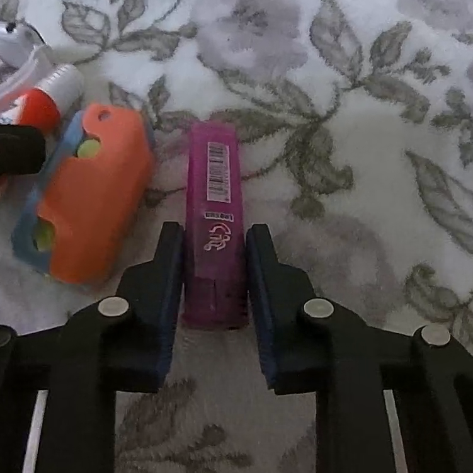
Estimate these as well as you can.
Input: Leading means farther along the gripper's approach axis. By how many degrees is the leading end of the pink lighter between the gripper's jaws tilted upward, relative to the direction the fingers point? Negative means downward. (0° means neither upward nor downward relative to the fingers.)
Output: 34
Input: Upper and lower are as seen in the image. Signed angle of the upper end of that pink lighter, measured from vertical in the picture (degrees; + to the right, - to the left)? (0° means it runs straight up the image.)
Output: -1
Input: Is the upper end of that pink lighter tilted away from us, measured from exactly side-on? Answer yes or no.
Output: yes
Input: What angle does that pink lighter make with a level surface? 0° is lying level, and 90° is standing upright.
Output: 7°
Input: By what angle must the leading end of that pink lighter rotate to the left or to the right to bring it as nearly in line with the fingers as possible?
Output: turn it 1° to the right
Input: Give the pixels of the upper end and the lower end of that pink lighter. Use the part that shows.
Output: (212,121) and (216,328)
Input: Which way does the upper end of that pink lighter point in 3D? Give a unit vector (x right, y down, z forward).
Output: (-0.05, -0.90, 0.43)
